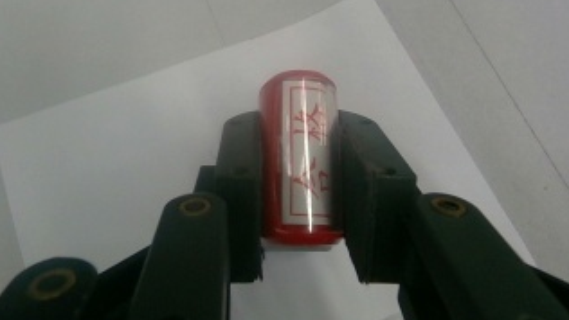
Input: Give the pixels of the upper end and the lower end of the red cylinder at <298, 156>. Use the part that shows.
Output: <298, 71> and <299, 245>
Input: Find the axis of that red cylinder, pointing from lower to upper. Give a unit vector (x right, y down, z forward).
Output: [0.01, -0.96, 0.27]
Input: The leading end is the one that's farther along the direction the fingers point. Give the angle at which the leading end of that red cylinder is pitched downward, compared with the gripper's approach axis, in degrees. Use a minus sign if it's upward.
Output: -51
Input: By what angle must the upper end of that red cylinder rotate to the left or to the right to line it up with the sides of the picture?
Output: 0 degrees
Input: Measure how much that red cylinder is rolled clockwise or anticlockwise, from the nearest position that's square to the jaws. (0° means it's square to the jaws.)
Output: clockwise by 2 degrees
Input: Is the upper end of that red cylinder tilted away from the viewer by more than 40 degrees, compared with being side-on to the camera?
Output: nope
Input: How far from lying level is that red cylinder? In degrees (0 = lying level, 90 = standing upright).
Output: 3 degrees
